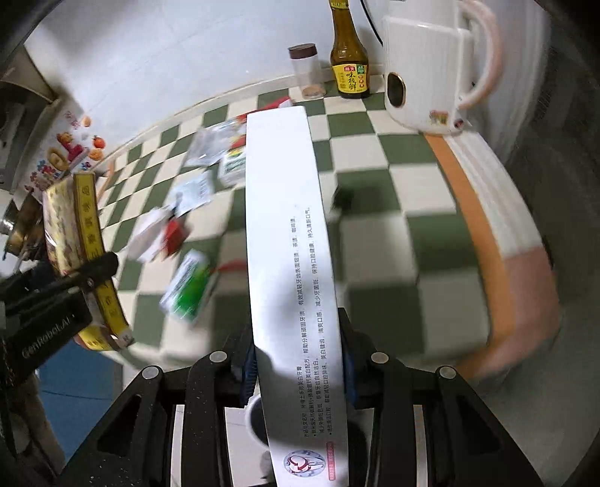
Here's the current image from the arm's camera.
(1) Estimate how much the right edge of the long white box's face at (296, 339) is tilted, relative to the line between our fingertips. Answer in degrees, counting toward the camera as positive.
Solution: 0
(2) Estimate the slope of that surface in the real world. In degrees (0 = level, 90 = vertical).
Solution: 17°.
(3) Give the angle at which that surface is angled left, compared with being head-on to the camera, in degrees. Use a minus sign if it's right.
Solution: 0
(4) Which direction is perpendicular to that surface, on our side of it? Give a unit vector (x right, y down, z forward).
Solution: (0.01, -0.31, -0.95)
